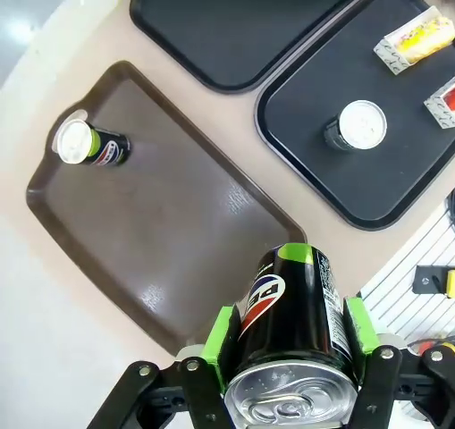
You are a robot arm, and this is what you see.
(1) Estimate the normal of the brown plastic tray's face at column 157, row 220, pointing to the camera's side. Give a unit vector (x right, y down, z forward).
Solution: (-0.14, 0.16, -0.98)
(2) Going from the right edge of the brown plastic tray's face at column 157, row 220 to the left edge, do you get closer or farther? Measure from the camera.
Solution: farther
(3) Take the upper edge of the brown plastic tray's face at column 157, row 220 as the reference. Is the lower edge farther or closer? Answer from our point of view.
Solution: farther
